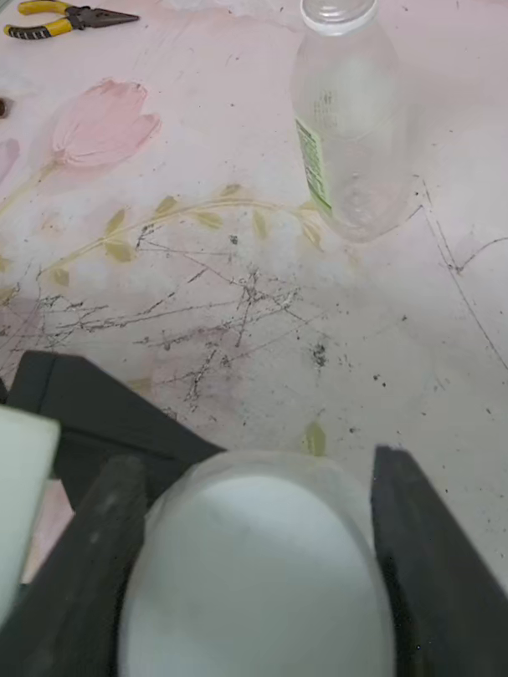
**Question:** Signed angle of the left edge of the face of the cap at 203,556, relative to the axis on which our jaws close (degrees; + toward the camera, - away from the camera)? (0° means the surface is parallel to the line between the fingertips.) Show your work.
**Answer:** Normal (right, down, forward): [-0.03, -0.12, -0.99]
Line between the fingertips: [1.00, 0.01, 0.00]
Result: -2

